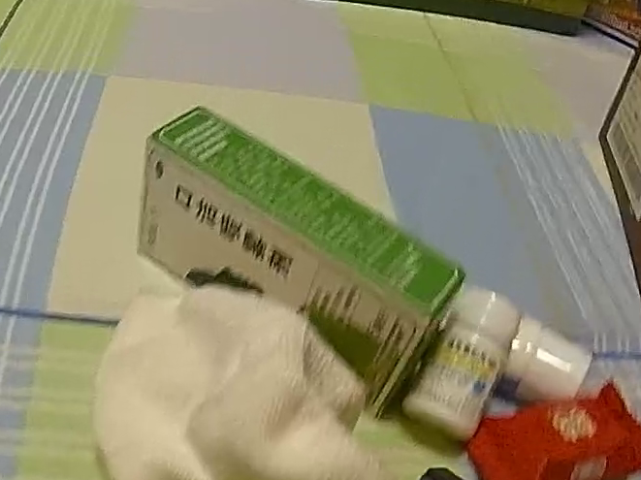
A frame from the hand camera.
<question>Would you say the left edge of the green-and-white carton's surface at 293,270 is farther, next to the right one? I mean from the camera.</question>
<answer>Yes</answer>
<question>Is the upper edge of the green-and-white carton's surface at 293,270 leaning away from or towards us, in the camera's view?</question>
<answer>Towards us</answer>
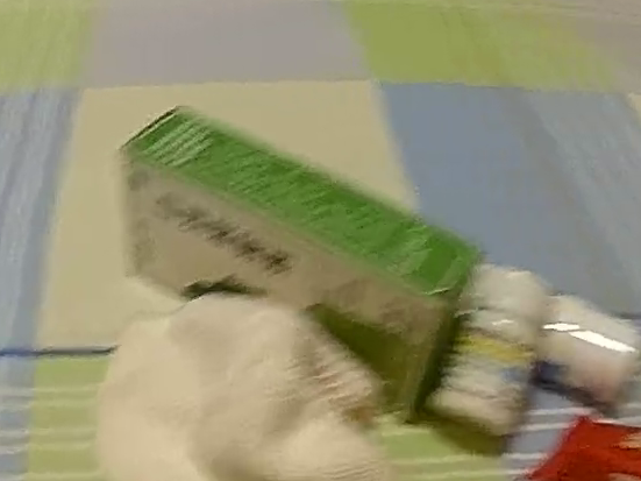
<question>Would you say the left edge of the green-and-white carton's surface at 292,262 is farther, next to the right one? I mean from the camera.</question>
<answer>Yes</answer>
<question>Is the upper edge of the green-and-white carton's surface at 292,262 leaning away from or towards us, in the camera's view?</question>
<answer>Towards us</answer>
